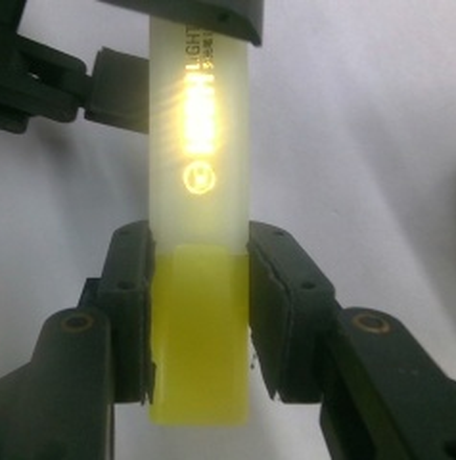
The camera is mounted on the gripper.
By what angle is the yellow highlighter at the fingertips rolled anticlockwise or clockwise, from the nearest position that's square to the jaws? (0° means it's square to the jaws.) anticlockwise by 1 degree
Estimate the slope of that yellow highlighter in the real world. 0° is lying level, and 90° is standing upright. 5 degrees
